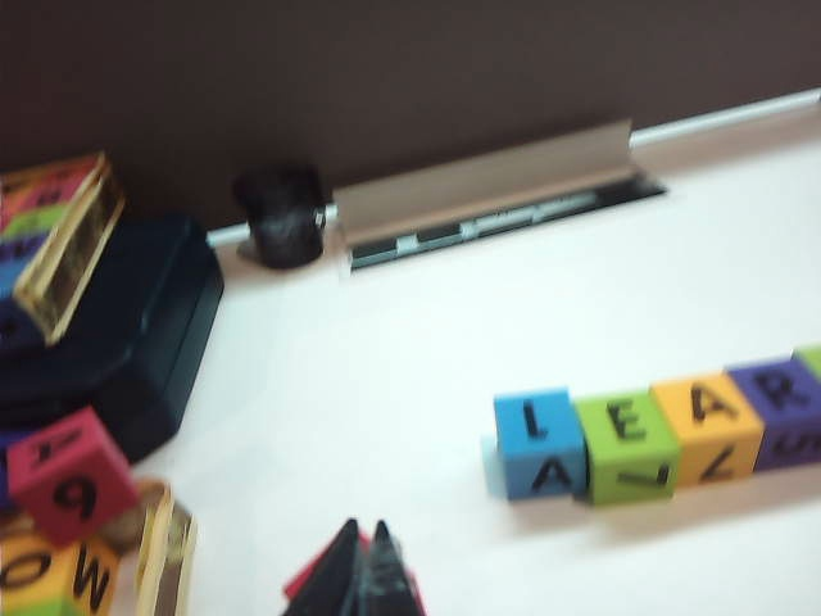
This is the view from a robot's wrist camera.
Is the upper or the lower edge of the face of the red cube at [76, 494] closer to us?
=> Upper
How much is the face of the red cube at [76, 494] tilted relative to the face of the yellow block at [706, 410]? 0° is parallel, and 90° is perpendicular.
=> 83°
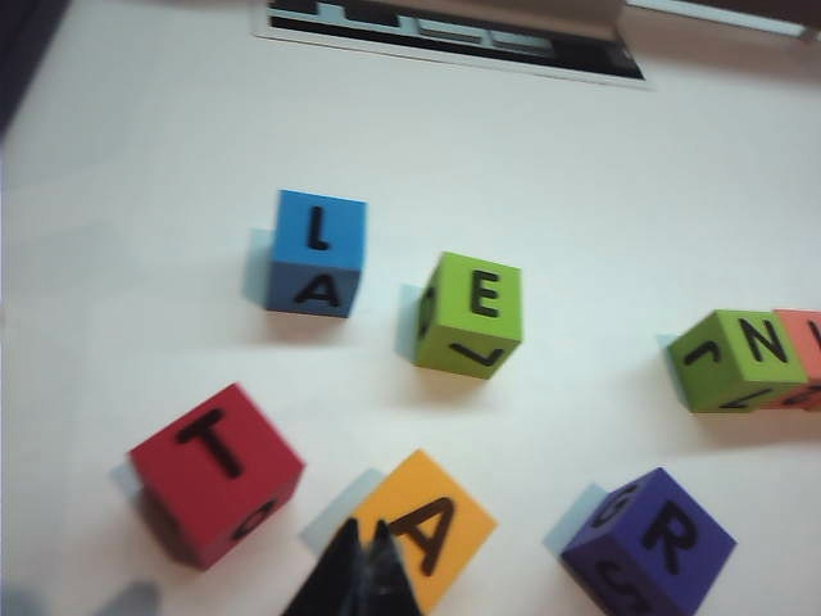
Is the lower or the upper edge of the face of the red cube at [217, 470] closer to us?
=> Lower
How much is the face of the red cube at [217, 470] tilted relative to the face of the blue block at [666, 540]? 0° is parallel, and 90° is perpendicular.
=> 0°
